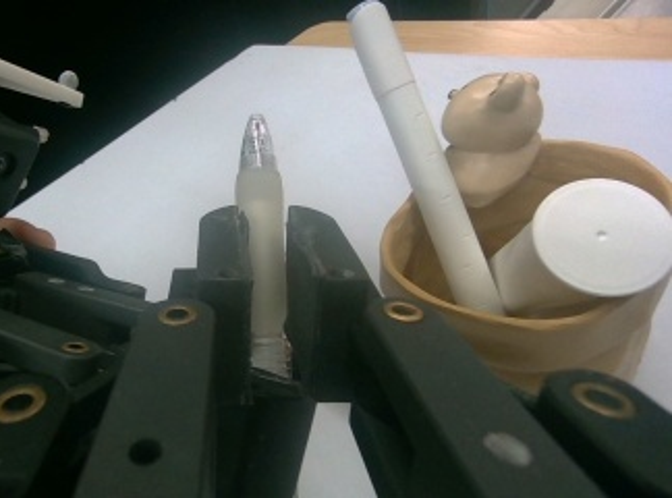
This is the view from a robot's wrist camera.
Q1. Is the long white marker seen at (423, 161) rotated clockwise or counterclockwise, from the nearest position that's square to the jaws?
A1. CCW

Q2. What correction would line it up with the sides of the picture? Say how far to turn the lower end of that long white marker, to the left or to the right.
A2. turn it 21° left

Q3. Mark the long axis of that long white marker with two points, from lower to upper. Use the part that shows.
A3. (484, 319) and (361, 2)

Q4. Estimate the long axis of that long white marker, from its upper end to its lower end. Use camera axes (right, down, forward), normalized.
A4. [0.36, 0.93, 0.11]

